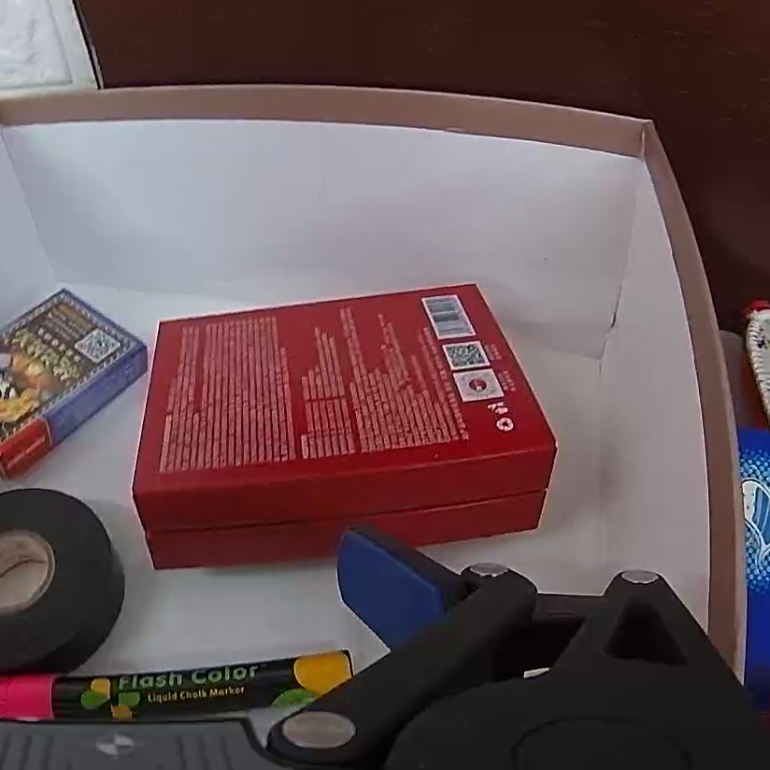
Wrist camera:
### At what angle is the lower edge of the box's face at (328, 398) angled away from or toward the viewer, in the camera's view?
49° toward.

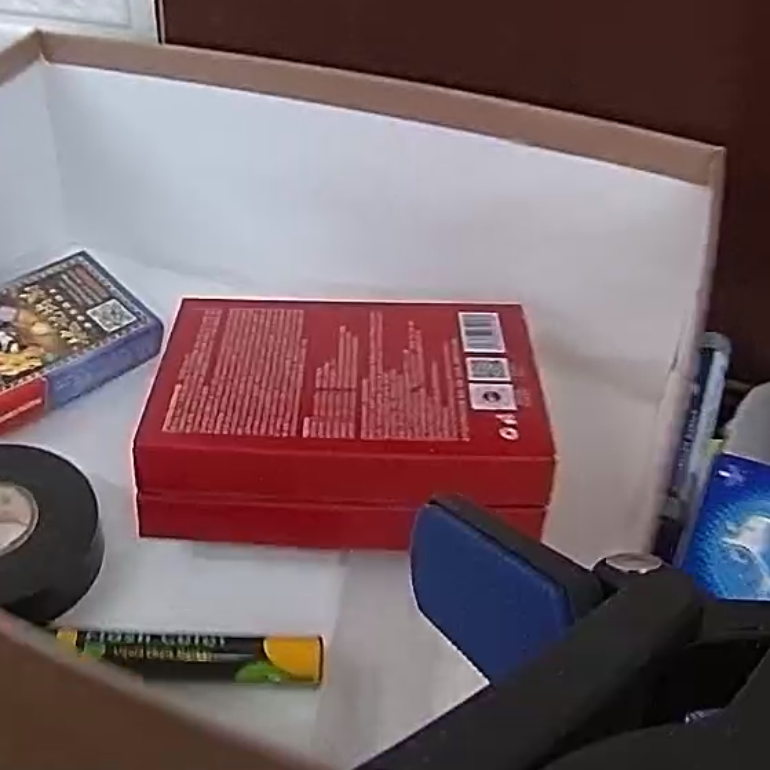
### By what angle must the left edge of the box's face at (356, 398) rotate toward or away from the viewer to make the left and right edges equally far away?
Turn it 3° away from the viewer.

